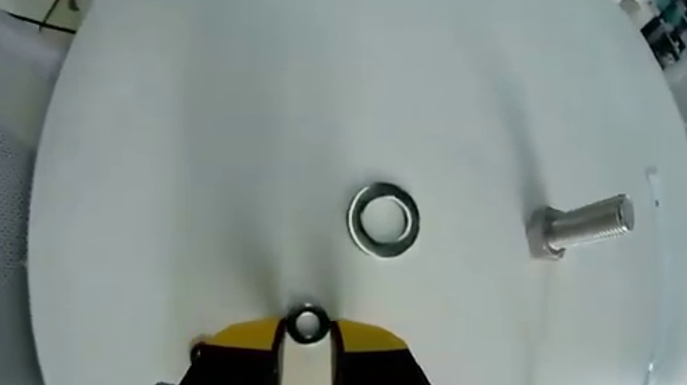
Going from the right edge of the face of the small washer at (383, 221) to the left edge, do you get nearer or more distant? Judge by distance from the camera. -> nearer
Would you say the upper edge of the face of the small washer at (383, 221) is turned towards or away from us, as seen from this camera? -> away from us
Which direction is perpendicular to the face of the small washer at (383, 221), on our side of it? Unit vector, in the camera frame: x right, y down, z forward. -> [0.15, -0.26, -0.95]
